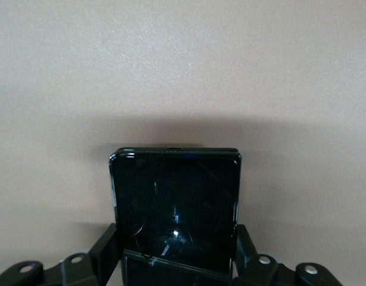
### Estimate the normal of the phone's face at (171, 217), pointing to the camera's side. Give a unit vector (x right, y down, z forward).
x=-0.06, y=0.24, z=-0.97

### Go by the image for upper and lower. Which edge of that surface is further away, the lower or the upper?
lower

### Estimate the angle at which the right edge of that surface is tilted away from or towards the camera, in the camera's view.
7° towards

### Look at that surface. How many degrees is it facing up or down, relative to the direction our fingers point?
10° down

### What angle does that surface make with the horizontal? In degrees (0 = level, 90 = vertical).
5°

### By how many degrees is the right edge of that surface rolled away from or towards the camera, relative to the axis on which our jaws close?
2° towards

